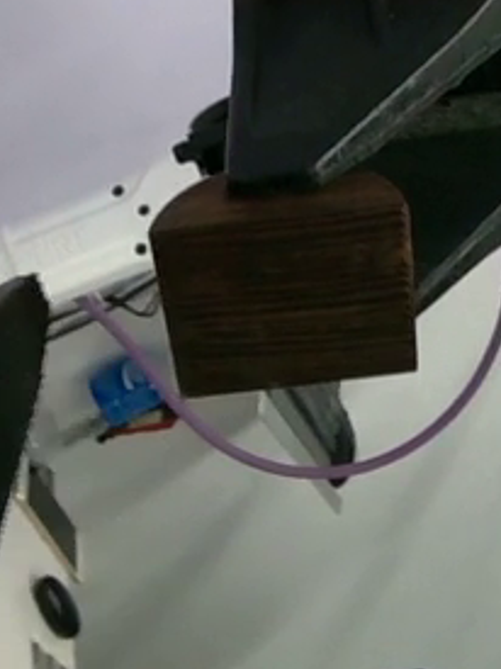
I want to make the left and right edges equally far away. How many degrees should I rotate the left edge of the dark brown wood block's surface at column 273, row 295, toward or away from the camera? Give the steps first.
Normal (right, down, forward): [-0.05, 0.50, -0.86]
Result: turn it toward the camera by 2 degrees
